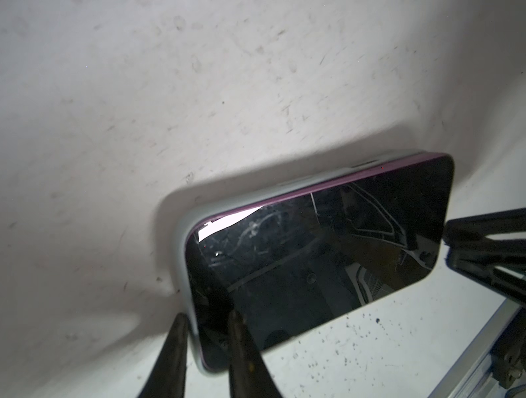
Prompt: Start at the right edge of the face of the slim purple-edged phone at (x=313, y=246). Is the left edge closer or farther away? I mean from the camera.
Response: closer

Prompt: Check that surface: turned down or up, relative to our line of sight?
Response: down

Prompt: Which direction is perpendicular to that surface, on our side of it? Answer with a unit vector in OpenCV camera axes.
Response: [0.50, 0.23, -0.84]

